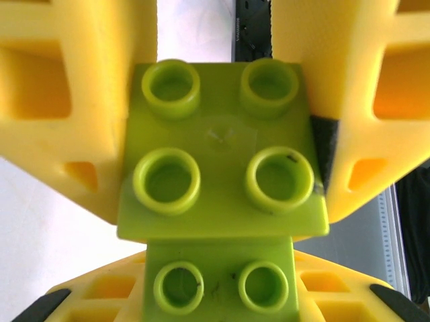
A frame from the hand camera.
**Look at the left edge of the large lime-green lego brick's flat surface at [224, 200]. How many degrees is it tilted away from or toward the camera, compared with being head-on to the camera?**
Toward the camera by 2 degrees.

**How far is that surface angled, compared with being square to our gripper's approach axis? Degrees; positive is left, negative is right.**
-1

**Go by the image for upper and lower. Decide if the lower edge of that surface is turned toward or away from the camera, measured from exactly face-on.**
Toward the camera.

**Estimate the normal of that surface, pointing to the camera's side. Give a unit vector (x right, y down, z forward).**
[0.00, -0.31, -0.95]

